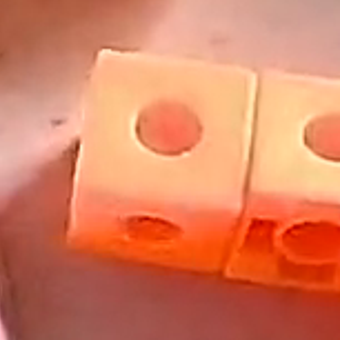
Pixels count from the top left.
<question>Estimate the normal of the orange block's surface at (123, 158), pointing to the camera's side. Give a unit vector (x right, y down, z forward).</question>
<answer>[0.09, -0.33, -0.94]</answer>
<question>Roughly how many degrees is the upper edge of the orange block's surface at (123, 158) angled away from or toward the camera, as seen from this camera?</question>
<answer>Away by 20 deg.</answer>
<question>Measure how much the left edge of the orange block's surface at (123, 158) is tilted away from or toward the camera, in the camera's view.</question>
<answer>Toward by 4 deg.</answer>
